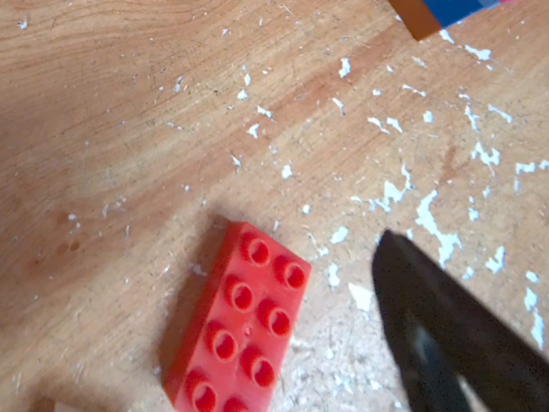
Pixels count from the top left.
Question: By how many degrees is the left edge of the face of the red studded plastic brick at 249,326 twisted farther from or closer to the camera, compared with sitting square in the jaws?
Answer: closer by 9°

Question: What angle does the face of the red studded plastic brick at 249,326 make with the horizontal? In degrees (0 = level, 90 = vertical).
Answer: 2°

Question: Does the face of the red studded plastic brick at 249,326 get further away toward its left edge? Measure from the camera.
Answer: no

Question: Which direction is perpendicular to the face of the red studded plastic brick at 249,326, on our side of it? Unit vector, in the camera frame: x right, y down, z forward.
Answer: [0.39, -0.06, -0.92]

